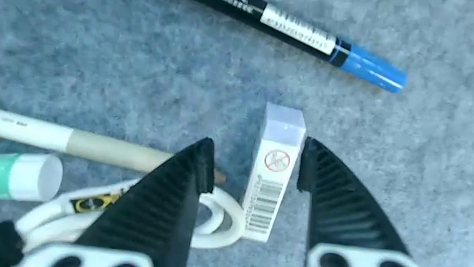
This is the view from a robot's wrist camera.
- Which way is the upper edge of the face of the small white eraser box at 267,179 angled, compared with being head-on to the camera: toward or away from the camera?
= Toward the camera
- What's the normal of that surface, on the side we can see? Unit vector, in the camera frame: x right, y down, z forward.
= [-0.04, 0.51, -0.86]
